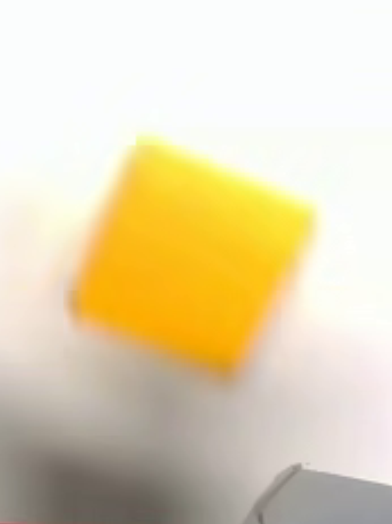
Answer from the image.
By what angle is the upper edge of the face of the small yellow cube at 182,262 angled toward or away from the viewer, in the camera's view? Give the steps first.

Normal (right, down, forward): [0.07, 0.18, -0.98]
Result: 11 deg toward

